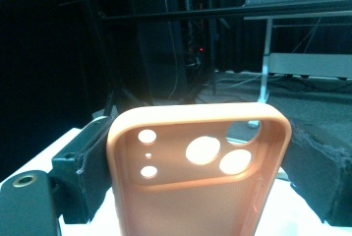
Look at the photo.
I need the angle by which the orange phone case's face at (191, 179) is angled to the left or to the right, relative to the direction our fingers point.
right by 6°

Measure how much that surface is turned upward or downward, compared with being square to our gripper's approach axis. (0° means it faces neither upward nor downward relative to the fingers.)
down by 4°

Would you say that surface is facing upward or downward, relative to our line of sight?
down

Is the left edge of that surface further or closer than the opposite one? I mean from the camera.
closer

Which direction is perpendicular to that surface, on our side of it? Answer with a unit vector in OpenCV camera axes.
(0.10, 0.38, -0.92)

